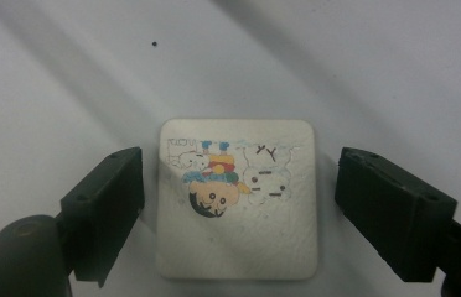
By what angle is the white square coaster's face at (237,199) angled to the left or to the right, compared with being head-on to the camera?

To the right by 3°

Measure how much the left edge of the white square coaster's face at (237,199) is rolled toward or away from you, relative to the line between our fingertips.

Away from me by 2°

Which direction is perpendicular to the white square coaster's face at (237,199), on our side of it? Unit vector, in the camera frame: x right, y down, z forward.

[0.03, -0.12, -0.99]

